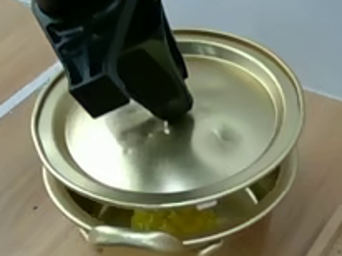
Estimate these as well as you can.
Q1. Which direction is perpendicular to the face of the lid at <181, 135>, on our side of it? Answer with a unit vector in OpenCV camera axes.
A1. [-0.09, -0.72, -0.69]

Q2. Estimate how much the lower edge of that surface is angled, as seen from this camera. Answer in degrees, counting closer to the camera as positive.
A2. 46

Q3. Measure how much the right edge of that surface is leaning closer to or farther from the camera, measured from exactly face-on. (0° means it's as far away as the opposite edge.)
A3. Closer to the camera by 6°

